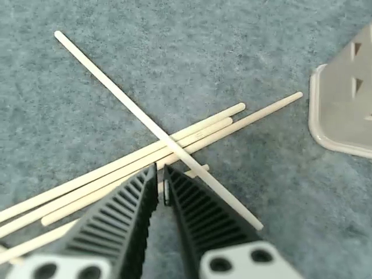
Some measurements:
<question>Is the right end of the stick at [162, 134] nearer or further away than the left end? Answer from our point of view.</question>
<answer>Nearer</answer>
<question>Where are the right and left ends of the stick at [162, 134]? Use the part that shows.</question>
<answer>[260, 229] and [54, 32]</answer>
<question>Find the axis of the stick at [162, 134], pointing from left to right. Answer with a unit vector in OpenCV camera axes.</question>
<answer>[0.72, 0.68, -0.17]</answer>
